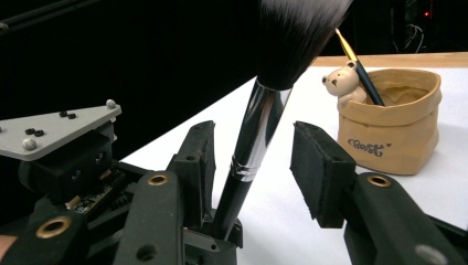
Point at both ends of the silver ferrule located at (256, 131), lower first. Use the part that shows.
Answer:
(238, 179) and (274, 83)
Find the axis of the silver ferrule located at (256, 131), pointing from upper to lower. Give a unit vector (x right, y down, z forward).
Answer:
x=-0.25, y=0.80, z=0.55
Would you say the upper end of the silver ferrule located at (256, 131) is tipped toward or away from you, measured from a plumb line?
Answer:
Toward me.
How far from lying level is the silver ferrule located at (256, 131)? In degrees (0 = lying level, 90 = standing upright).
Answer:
54°.
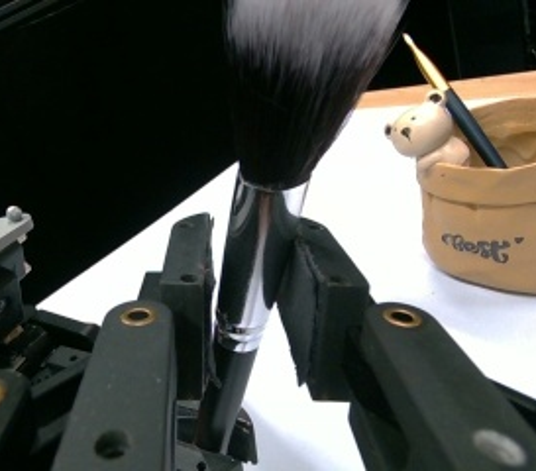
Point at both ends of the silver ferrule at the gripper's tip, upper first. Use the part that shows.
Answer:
(272, 176) and (235, 351)
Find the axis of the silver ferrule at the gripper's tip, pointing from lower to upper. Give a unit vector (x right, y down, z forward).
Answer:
x=0.19, y=-0.87, z=-0.45
